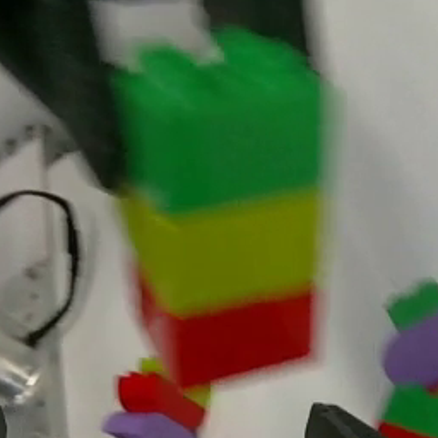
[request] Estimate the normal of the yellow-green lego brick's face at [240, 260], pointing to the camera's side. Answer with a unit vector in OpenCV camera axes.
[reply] (0.29, 0.41, -0.87)
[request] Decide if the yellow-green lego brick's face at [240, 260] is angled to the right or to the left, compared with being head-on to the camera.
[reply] right
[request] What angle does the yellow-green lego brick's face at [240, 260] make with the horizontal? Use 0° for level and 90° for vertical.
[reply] 79°
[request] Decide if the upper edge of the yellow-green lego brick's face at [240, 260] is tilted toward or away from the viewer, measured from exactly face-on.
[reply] toward
